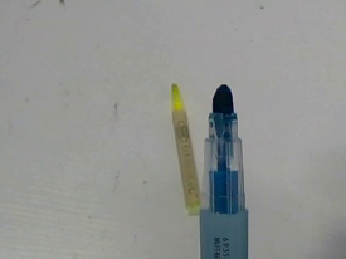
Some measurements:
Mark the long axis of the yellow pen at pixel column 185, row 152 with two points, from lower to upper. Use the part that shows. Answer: column 195, row 215 and column 174, row 84
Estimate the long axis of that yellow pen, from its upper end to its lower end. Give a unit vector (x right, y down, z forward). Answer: [0.13, 0.87, -0.48]
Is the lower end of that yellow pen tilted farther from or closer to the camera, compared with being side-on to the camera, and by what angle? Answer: closer by 26 degrees
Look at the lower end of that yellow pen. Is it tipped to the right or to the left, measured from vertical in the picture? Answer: right
